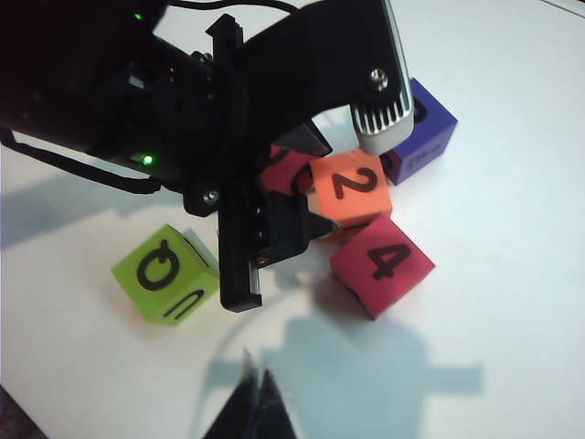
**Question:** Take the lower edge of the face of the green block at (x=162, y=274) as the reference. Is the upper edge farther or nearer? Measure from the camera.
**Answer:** Farther.

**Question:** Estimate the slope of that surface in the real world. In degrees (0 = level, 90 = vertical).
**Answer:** 1°.

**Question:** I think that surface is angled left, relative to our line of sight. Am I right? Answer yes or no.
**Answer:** Yes.

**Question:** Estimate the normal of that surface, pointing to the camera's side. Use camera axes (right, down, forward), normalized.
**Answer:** (-0.12, -0.31, -0.94)

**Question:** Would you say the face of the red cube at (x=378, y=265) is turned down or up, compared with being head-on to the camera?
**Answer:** Up.

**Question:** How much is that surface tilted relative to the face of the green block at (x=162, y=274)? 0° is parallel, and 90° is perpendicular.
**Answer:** 1°.

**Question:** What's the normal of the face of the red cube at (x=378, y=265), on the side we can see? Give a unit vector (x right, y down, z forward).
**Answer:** (-0.12, -0.30, -0.95)

